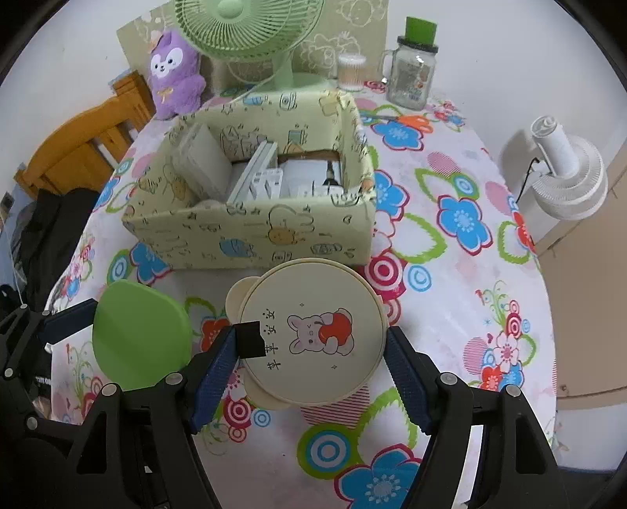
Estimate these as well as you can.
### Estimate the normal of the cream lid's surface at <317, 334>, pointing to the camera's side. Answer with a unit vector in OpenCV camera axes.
[0.01, -0.28, -0.96]

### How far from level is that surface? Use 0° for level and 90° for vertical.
11 deg

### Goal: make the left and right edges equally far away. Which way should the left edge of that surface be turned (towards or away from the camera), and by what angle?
turn it 2 deg away from the camera

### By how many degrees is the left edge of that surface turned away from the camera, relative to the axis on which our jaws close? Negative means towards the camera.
0

